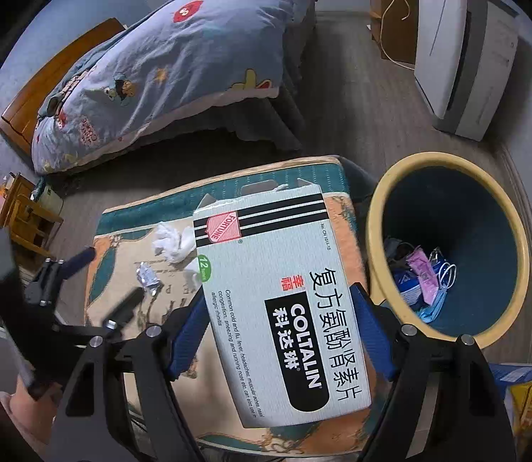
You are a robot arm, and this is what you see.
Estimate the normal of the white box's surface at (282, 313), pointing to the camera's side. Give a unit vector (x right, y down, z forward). [-0.10, -0.27, -0.96]
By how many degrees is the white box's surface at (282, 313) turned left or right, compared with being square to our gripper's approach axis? left by 3°
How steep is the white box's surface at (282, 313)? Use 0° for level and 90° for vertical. 13°
